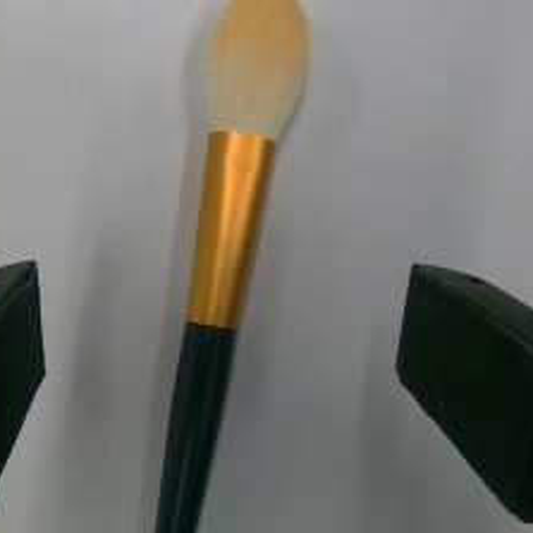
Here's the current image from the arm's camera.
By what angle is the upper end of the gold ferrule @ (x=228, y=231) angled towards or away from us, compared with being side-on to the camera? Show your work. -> Ends: upper (x=246, y=133); lower (x=211, y=325)
Axis, lower to upper (right, down, forward): (0.18, -0.98, 0.01)
Result: 4 degrees away.
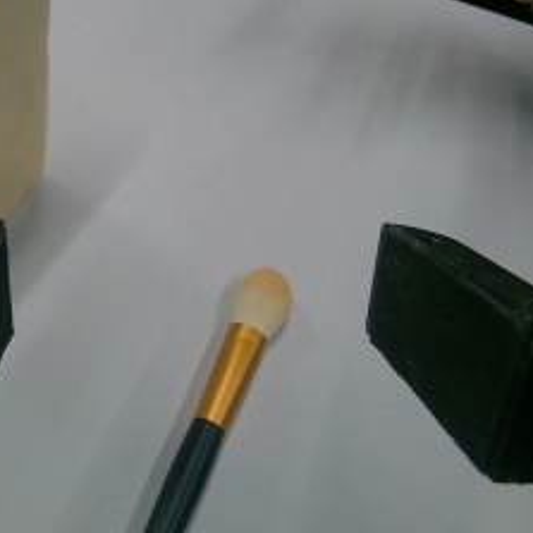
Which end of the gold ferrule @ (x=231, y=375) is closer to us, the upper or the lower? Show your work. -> Ends: upper (x=250, y=327); lower (x=212, y=424)
Axis, lower to upper (right, down, forward): (0.27, -0.67, 0.69)
Result: Lower.
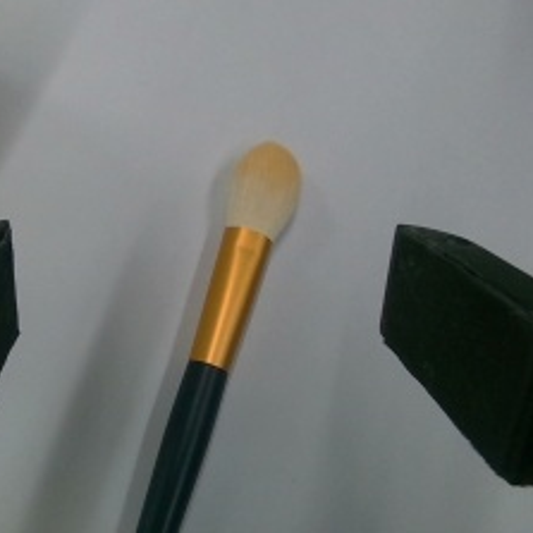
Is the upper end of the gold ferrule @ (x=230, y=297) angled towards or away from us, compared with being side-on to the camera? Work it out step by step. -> Ends: upper (x=251, y=230); lower (x=209, y=365)
Axis, lower to upper (right, down, forward): (0.25, -0.88, 0.40)
Result: Away.
